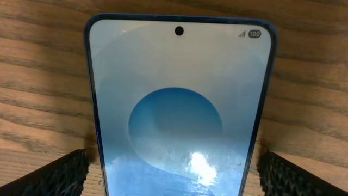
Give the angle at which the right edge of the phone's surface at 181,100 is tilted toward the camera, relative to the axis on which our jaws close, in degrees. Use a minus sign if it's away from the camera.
1

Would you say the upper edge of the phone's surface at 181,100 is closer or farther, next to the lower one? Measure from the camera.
Closer.

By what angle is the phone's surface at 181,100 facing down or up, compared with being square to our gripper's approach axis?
6° up.

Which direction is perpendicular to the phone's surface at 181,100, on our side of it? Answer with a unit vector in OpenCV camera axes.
x=-0.03, y=0.34, z=-0.94

